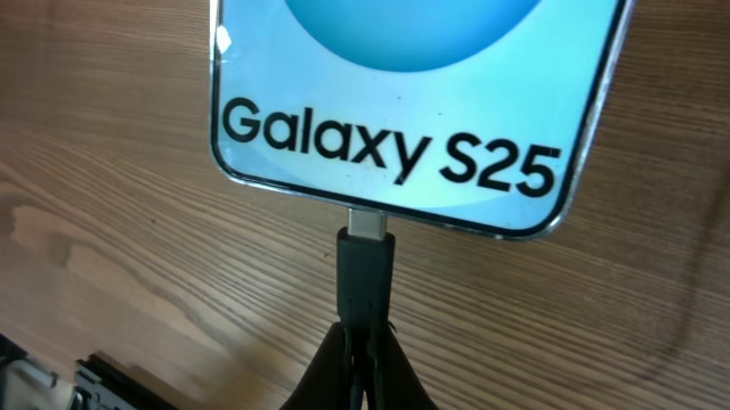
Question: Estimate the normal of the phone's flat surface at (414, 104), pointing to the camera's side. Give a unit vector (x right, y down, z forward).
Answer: x=-0.23, y=0.24, z=-0.94

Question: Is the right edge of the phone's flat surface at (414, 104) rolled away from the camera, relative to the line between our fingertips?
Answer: No.

